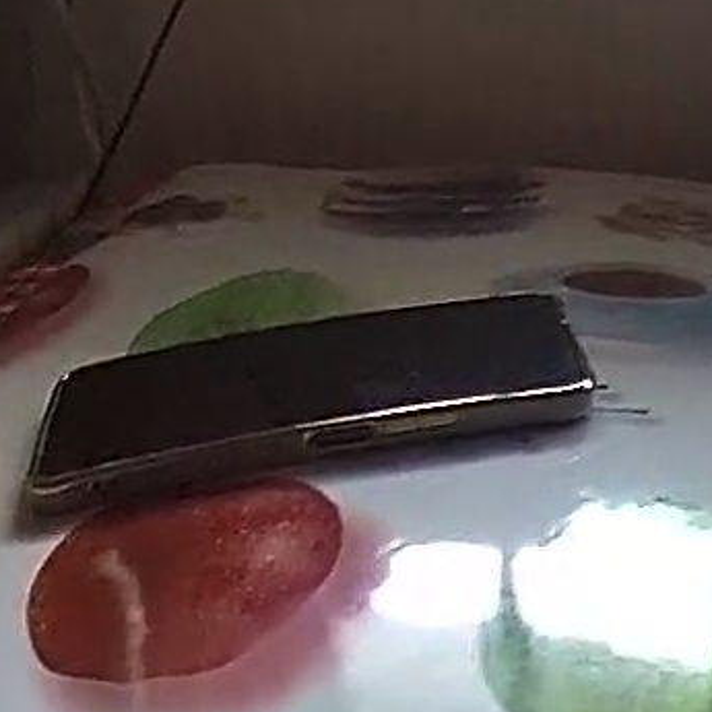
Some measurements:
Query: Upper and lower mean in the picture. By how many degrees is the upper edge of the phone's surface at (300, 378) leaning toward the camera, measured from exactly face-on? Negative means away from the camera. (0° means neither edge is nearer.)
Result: -62
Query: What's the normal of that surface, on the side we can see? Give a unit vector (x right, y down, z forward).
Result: x=-0.09, y=-0.88, z=-0.46
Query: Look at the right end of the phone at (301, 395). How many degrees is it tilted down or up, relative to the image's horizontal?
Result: 11 degrees up
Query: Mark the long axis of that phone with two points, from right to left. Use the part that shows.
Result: (594, 353) and (16, 463)
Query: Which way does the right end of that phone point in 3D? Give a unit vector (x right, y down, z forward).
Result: x=0.99, y=-0.11, z=0.03
